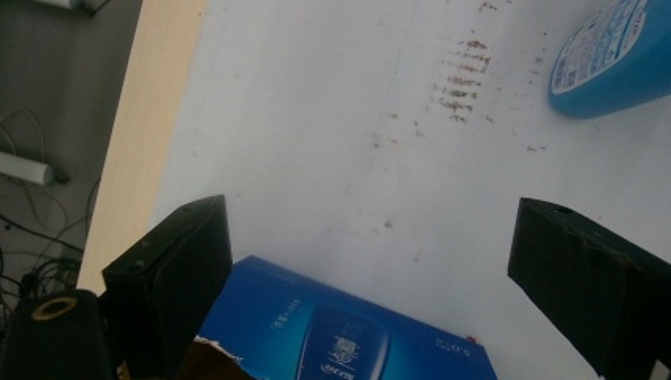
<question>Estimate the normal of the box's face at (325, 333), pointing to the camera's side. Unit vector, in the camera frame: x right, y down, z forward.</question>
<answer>[0.30, -0.94, -0.13]</answer>
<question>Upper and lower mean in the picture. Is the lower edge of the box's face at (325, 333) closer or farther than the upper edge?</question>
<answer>Closer.</answer>
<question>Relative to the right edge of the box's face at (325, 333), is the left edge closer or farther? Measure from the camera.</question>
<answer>Closer.</answer>
